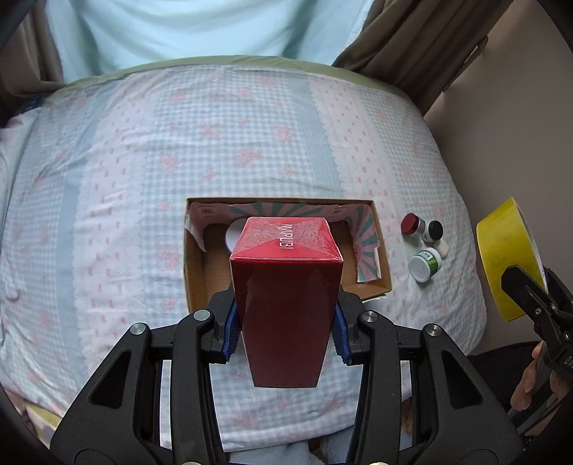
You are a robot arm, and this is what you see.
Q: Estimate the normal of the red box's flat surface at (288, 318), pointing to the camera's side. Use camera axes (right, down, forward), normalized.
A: [-0.01, 0.42, -0.91]
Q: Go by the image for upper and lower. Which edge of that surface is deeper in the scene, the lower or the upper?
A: Lower
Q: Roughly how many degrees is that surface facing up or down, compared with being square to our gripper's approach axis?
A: Down by 6°
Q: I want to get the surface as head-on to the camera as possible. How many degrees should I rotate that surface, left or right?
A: 0°
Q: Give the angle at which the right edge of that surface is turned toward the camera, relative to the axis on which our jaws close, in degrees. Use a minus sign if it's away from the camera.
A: 1
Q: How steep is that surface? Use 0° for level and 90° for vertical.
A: 42°
